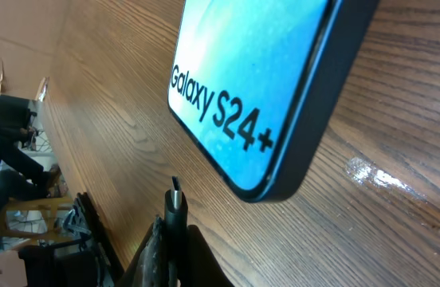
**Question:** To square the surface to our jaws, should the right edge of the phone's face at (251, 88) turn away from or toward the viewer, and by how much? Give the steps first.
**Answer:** Normal (right, down, forward): (-0.84, -0.13, -0.53)
Line between the fingertips: (0.99, 0.01, 0.14)
Result: turn it away from the viewer by 65 degrees

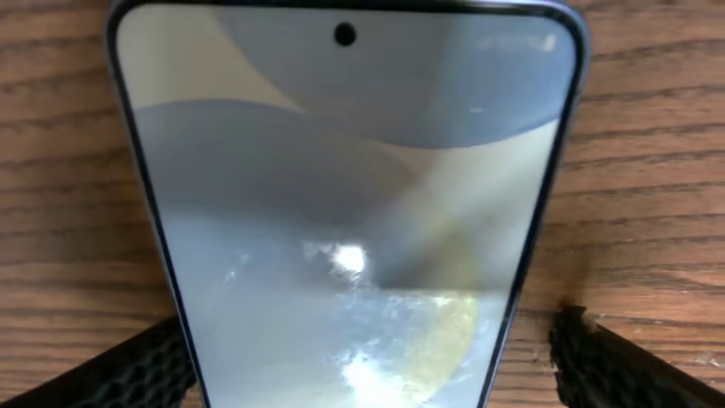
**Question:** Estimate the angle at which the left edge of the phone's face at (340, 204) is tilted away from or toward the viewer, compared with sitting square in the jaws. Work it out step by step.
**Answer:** Normal (right, down, forward): (0.00, 0.46, -0.89)
Line between the fingertips: (1.00, 0.01, 0.00)
Result: 0 degrees

